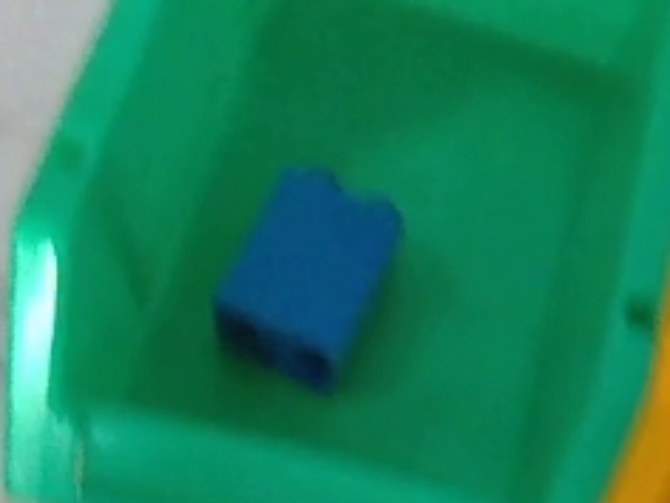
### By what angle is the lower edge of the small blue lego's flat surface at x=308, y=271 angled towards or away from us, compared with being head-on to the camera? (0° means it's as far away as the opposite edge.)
26° towards

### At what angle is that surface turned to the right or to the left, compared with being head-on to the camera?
2° right

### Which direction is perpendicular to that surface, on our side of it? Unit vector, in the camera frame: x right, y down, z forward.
[0.06, -0.45, -0.89]

